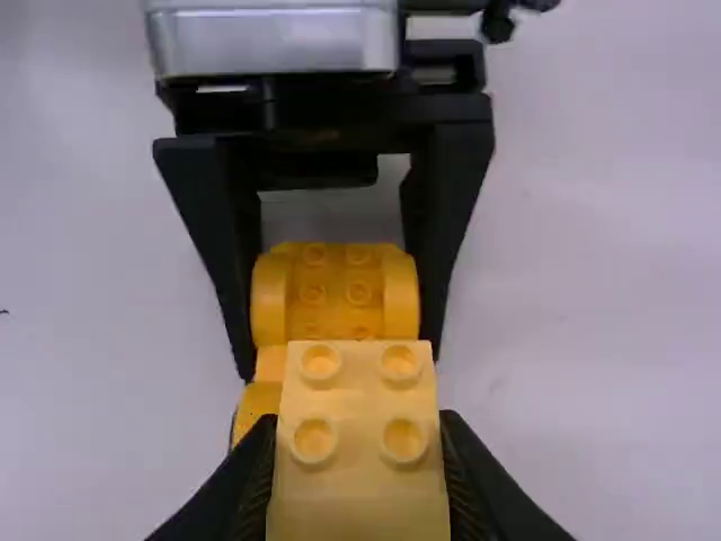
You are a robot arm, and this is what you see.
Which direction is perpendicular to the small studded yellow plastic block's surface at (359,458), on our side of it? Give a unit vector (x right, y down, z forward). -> x=0.01, y=-0.63, z=-0.78
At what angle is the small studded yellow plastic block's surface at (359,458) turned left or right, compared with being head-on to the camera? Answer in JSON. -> {"direction": "none", "degrees": 0}
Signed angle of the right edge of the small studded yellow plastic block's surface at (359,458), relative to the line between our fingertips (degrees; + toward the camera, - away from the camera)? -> -1
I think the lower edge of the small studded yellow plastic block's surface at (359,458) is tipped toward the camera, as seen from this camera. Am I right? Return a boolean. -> true
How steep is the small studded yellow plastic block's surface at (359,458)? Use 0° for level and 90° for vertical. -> 8 deg
